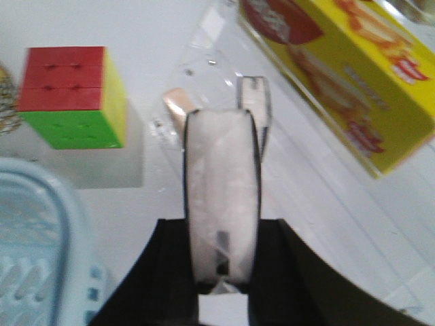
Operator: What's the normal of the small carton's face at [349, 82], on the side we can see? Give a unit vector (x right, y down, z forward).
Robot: [-0.84, 0.50, -0.22]
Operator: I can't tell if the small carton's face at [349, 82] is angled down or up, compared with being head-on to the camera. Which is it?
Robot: down
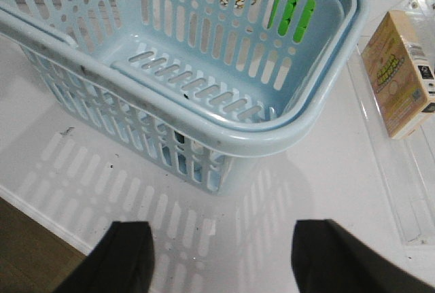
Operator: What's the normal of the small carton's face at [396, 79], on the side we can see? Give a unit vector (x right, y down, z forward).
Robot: [-0.99, -0.02, -0.12]
